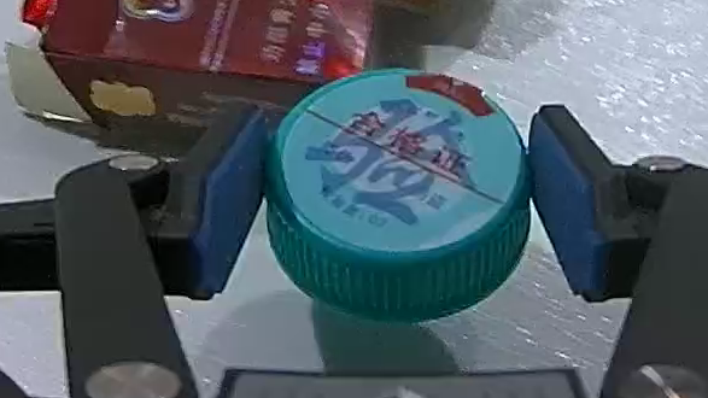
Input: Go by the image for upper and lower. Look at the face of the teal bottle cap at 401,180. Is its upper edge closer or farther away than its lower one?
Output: farther away
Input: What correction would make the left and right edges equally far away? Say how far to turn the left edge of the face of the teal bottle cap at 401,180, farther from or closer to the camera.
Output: turn it 1 deg closer to the camera
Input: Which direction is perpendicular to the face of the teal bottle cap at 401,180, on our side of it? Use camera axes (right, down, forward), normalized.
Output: (-0.05, -0.65, -0.76)
